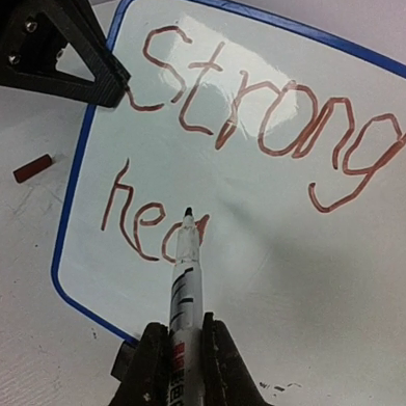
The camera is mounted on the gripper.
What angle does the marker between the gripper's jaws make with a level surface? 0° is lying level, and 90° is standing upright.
22°

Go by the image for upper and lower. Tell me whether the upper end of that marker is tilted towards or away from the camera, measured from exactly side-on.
away

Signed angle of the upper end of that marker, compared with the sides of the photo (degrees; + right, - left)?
1

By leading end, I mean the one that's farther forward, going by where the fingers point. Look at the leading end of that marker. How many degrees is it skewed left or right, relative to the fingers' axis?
1° right

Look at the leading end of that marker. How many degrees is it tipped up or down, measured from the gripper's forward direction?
3° down

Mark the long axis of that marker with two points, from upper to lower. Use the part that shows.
(188, 208) and (185, 405)

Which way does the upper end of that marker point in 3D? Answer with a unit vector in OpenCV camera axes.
(-0.03, -0.51, 0.86)

